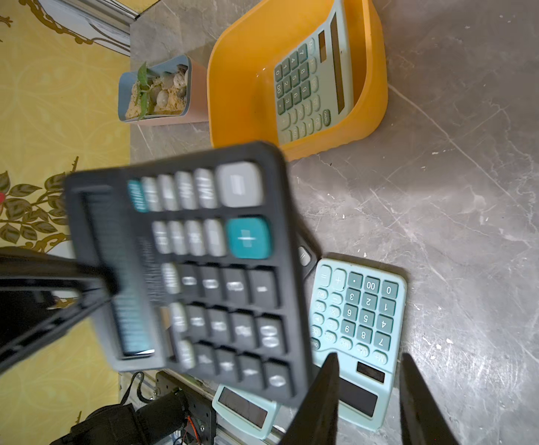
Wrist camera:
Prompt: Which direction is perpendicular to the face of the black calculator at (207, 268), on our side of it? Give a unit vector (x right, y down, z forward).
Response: [-0.63, 0.15, -0.76]

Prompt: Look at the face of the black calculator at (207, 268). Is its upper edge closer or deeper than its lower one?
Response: closer

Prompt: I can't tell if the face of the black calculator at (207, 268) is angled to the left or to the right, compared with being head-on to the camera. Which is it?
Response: left

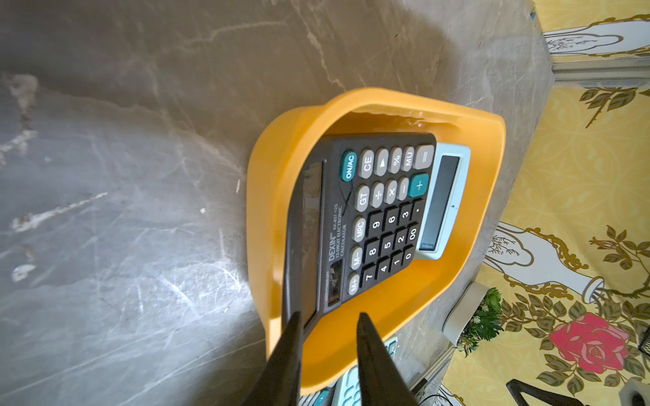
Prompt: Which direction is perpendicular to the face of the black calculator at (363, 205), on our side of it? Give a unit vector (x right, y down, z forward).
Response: [0.58, 0.34, -0.74]

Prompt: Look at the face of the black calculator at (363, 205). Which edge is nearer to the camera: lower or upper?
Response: upper

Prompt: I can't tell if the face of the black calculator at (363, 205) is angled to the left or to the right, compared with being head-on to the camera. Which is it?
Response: right

